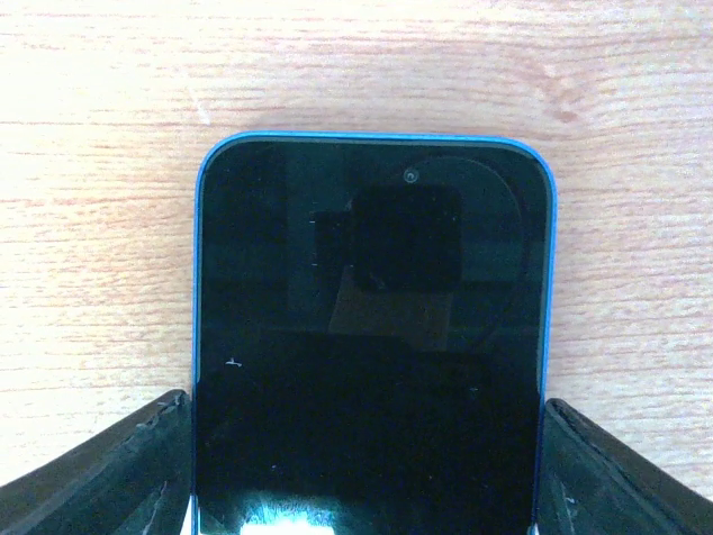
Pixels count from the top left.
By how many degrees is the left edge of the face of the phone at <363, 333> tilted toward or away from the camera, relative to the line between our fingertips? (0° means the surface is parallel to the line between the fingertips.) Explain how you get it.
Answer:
Normal (right, down, forward): [0.00, 0.04, -1.00]
Line between the fingertips: [1.00, -0.01, -0.03]
Result: 1 degree toward the camera
